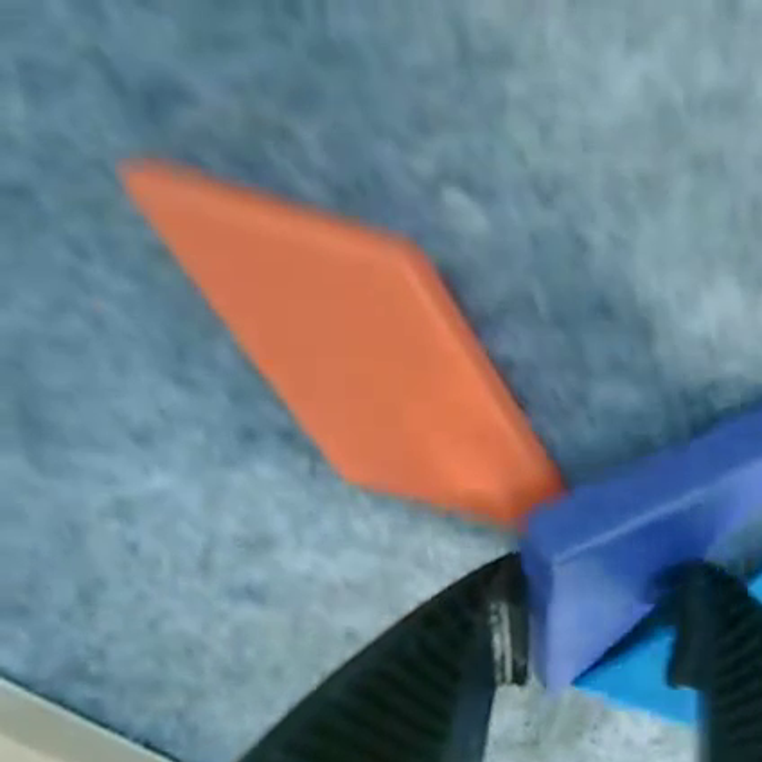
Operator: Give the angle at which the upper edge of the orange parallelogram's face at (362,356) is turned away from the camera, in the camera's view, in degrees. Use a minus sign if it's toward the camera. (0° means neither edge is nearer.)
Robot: -21
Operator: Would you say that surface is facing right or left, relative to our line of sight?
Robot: Left.
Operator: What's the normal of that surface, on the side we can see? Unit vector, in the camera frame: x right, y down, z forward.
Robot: (-0.26, 0.37, -0.89)
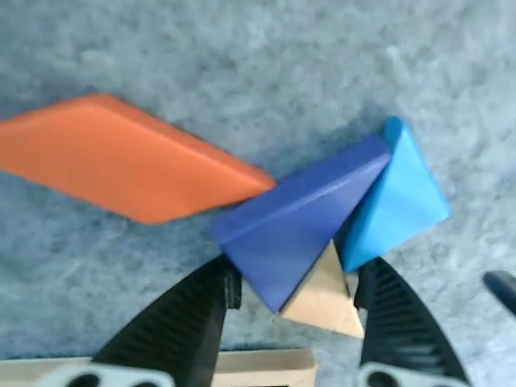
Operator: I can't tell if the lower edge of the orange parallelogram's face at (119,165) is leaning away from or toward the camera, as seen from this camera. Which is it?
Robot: Away.
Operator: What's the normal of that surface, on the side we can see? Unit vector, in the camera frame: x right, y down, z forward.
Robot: (0.06, 0.51, -0.86)
